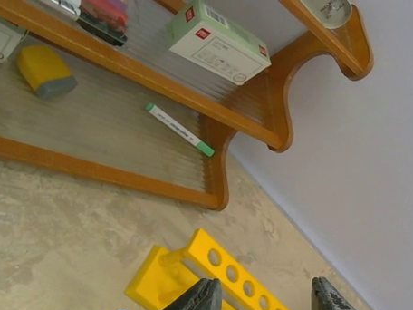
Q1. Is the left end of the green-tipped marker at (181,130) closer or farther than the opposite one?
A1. closer

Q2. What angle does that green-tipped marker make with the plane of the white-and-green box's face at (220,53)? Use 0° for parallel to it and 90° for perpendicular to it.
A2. 22 deg

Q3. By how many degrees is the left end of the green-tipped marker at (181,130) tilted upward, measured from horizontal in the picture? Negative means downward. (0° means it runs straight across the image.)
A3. 37

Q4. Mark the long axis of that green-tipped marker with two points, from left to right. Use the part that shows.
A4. (147,105) and (213,154)

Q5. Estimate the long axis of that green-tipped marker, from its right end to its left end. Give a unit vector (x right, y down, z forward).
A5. [-0.72, -0.54, -0.43]

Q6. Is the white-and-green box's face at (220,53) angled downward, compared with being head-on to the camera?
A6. yes

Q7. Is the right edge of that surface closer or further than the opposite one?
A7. further

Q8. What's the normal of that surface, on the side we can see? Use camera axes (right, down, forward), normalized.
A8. [0.13, 0.89, -0.44]

